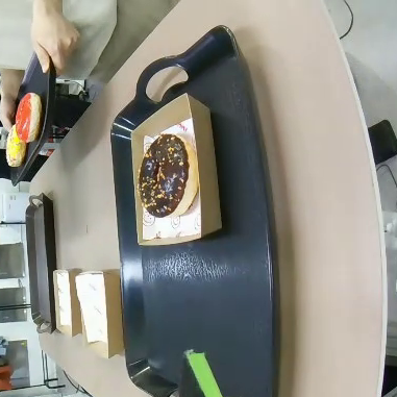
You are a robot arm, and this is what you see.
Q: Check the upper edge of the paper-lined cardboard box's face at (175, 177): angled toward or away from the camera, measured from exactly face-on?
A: away
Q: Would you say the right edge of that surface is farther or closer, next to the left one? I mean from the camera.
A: closer
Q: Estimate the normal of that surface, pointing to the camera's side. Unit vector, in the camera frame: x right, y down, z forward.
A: [-0.73, -0.10, -0.68]
